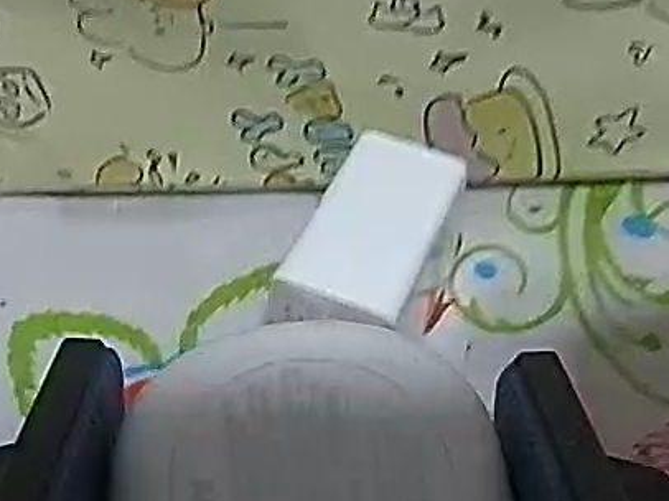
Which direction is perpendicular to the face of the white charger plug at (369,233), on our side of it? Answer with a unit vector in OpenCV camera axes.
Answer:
x=0.04, y=-0.61, z=-0.79
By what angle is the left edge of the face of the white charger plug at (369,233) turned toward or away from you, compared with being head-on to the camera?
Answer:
Toward me by 4 degrees
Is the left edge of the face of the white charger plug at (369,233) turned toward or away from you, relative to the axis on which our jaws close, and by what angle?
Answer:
0 degrees
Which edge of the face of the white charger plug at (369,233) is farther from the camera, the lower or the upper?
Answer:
The upper edge
